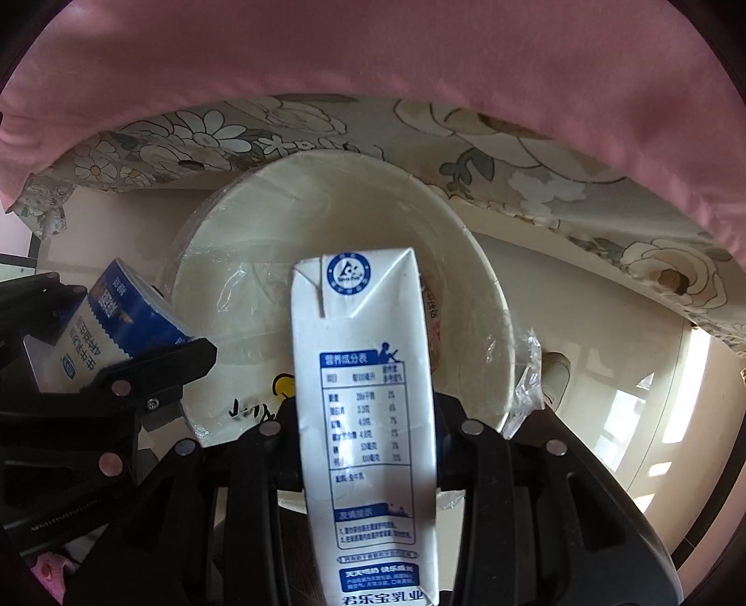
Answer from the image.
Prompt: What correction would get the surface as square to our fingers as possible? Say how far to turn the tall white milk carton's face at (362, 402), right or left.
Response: 0 deg

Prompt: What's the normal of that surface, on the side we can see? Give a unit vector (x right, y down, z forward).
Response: (0.01, -0.26, -0.96)

